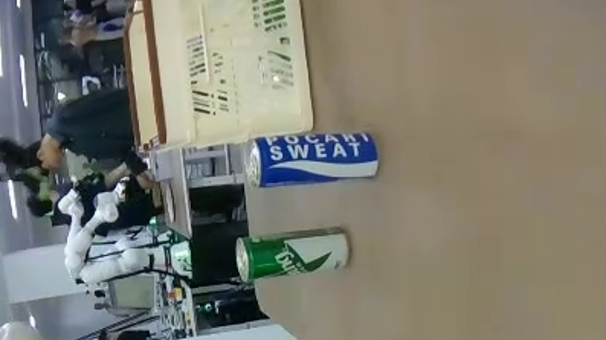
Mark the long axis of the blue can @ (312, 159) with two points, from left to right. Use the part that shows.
(246, 167) and (378, 153)
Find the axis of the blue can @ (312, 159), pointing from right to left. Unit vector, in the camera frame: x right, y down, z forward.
x=-0.95, y=0.12, z=-0.30
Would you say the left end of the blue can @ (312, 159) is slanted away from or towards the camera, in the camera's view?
towards
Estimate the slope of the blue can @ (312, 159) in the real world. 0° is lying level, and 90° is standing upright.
86 degrees
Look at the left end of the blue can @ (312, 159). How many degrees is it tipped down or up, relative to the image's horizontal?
6 degrees down
